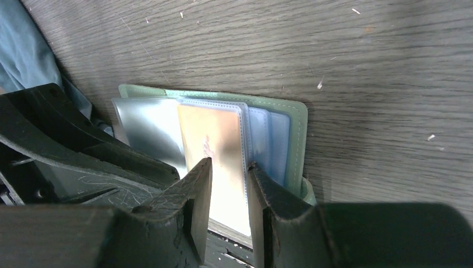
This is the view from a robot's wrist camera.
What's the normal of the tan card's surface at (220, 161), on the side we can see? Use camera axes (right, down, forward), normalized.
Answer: (-0.57, 0.37, -0.74)
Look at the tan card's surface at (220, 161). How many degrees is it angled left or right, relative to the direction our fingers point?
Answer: 38 deg left.
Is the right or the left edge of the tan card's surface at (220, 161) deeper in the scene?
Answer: Left.
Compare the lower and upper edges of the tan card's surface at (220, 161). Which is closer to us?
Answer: Upper.
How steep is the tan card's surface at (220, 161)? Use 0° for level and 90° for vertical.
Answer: 2 deg.
